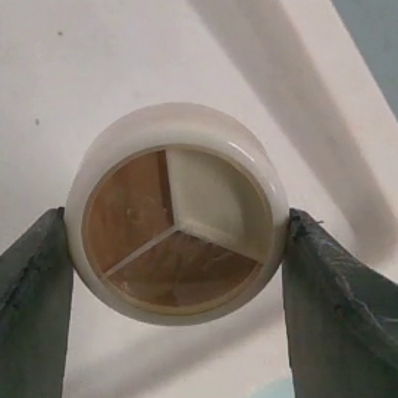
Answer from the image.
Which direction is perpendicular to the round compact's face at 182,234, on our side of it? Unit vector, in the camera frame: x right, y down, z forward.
(-0.02, 0.18, -0.98)
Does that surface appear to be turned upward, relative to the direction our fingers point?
yes
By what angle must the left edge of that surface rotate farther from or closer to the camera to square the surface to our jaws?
turn it 2° closer to the camera
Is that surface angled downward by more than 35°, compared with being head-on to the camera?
no
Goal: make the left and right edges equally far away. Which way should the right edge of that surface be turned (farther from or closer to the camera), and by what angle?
turn it 2° farther from the camera
